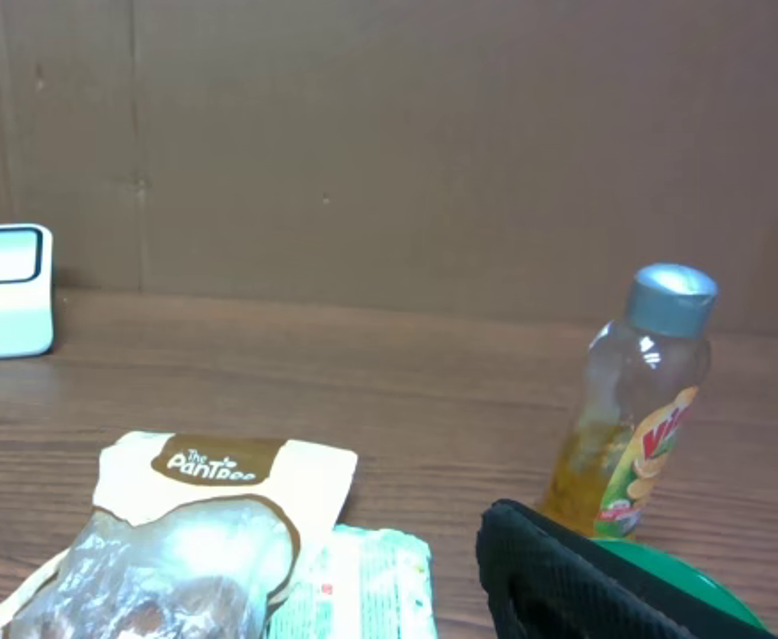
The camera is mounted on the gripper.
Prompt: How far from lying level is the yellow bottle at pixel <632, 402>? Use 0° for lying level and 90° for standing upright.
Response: 83°.

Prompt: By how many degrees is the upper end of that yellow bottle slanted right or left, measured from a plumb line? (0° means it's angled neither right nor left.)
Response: 1° right.

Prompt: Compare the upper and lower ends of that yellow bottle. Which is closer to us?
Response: Upper.

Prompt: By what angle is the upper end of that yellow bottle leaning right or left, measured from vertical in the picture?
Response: 23° right.

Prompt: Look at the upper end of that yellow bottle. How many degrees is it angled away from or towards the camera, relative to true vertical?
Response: 7° away.

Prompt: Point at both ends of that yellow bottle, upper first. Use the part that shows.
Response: <690, 267> and <577, 531>

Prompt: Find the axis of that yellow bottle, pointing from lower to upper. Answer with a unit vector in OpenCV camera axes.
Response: (0.21, -0.92, -0.32)

